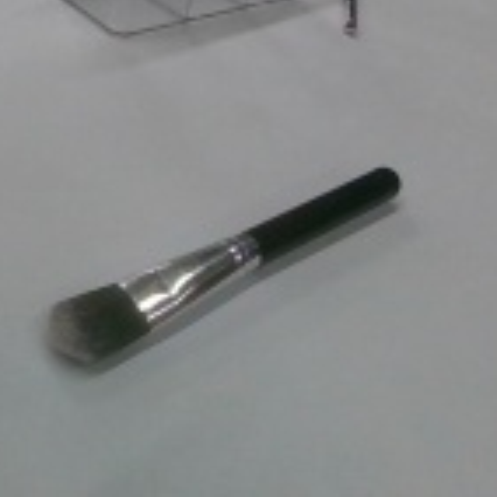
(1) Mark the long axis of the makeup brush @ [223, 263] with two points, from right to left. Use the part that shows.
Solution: [396, 176] and [52, 348]
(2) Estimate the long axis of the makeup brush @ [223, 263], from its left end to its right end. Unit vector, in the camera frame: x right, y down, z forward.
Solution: (0.72, -0.36, 0.60)
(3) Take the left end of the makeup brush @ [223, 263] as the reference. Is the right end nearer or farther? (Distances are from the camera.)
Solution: Farther.
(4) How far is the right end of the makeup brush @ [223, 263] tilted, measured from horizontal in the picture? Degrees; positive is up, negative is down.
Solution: 27
